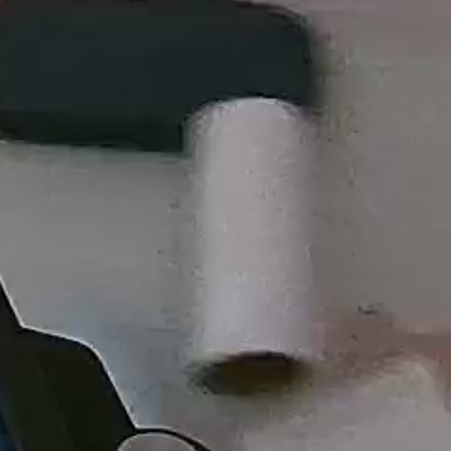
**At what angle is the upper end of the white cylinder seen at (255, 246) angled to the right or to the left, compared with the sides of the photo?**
left by 1°

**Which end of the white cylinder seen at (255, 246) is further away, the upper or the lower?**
upper

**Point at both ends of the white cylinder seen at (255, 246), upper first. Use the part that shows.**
(250, 98) and (253, 393)

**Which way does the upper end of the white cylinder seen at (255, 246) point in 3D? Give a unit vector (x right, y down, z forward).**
[-0.02, -0.87, 0.50]

